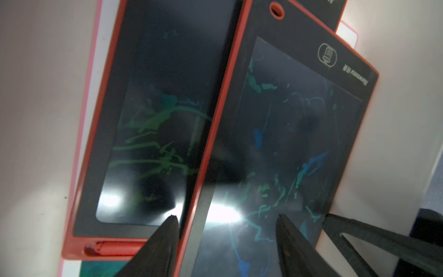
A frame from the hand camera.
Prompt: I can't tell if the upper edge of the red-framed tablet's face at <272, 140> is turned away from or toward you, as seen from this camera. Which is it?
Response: toward

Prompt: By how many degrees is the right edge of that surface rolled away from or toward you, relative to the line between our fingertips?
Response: away by 19 degrees

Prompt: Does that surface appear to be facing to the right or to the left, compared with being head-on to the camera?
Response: right

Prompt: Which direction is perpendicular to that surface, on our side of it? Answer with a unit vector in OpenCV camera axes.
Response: x=0.32, y=0.23, z=-0.92

